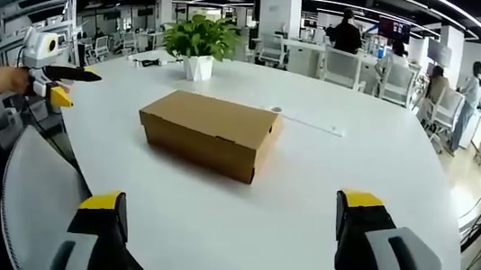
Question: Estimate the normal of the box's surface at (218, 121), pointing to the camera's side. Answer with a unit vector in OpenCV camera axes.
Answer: x=0.06, y=-0.83, z=-0.56

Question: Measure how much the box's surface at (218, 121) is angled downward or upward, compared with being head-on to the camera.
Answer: 60 degrees upward.

